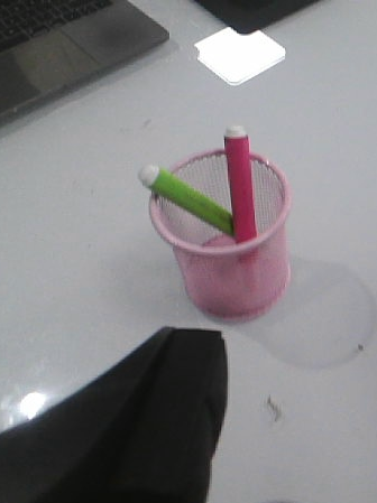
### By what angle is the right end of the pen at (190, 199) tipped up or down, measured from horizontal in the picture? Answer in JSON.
{"direction": "down", "degrees": 30}

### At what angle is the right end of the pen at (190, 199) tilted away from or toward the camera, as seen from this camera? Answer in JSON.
{"direction": "away", "degrees": 38}

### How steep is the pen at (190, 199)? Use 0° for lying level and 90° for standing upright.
56 deg

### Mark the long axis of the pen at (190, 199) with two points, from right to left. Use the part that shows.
(237, 226) and (140, 170)

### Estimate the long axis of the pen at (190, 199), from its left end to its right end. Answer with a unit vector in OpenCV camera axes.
x=0.69, y=0.34, z=0.64

